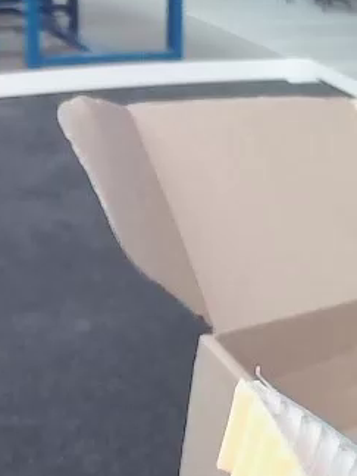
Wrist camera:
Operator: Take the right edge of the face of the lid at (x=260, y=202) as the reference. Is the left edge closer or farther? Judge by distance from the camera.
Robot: Closer
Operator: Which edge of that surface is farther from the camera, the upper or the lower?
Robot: Upper
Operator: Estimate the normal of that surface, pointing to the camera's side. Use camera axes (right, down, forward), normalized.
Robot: [0.35, -0.55, -0.76]
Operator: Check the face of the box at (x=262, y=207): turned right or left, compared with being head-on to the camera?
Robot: Right
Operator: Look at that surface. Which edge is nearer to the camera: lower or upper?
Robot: Lower
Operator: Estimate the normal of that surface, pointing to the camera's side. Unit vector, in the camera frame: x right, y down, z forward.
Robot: [0.35, -0.55, -0.76]
